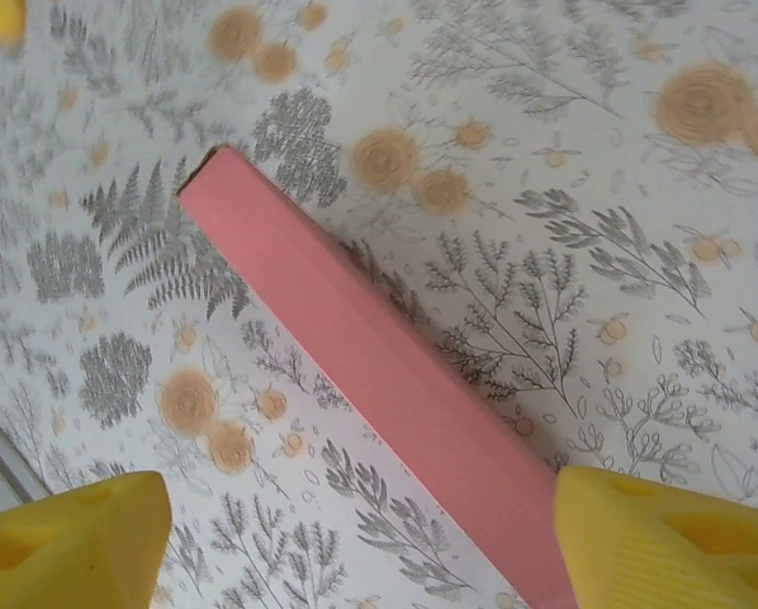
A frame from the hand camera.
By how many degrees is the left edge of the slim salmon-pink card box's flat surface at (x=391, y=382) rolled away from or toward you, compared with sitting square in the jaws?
13 degrees away from me
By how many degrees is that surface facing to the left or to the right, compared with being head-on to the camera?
9 degrees to the left
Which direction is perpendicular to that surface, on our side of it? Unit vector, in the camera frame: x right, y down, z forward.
x=-0.18, y=-0.11, z=-0.98
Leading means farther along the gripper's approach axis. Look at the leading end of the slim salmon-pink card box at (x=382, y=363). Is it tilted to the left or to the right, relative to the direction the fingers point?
to the left
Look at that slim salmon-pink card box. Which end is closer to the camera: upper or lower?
the lower end
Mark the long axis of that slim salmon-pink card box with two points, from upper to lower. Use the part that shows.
(x=199, y=162) and (x=591, y=591)
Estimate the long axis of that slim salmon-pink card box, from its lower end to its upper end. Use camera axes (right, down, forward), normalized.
x=-0.67, y=-0.71, z=0.21
